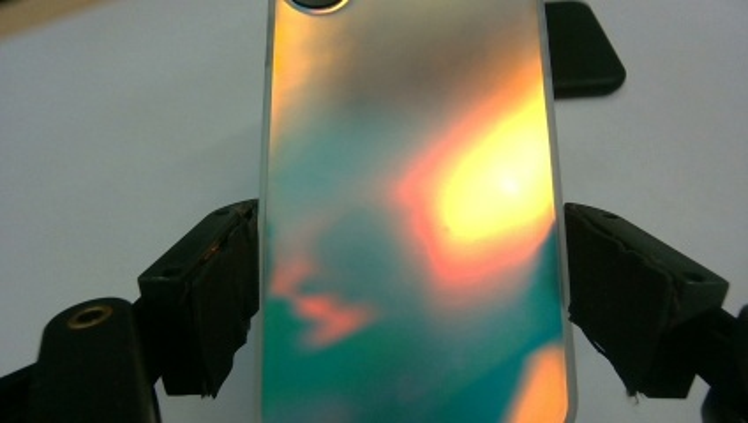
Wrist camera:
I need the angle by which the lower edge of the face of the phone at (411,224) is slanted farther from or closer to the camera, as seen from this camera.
6° closer.
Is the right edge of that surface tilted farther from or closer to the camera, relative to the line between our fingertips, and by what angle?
2° farther.
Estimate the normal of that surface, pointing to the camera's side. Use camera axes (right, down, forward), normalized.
(0.04, -0.13, -0.99)
